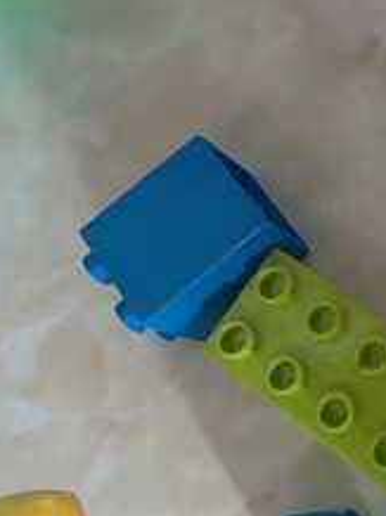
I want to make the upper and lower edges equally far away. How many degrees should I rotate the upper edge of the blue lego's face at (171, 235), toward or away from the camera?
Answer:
Turn it 17 degrees toward the camera
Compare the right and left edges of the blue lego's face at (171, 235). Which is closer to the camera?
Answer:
Right
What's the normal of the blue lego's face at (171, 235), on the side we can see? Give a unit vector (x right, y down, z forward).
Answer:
(-0.44, -0.24, -0.86)
